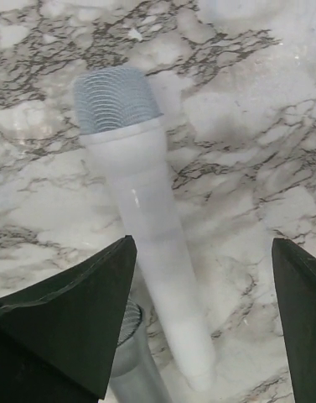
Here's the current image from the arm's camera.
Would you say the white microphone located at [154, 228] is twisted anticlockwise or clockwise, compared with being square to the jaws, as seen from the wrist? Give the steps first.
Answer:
Ends: upper [106, 68]; lower [204, 389]
Axis, lower to upper (right, down, forward): [-0.26, -0.90, -0.36]
Fingers: [0.12, -0.76, 0.64]
Result: Anticlockwise.
